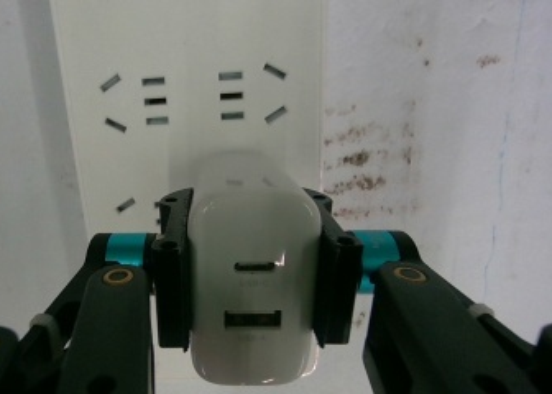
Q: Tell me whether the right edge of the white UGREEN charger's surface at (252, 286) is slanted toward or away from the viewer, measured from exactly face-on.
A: Away from the viewer
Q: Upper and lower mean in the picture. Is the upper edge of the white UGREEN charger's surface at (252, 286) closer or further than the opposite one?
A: Closer
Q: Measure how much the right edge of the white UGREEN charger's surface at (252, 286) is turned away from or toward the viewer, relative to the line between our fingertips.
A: 1° away from the viewer
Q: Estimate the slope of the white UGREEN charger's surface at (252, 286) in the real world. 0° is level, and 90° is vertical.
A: 3°
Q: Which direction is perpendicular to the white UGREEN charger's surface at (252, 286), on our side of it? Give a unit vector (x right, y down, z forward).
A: [0.21, 0.25, -0.95]
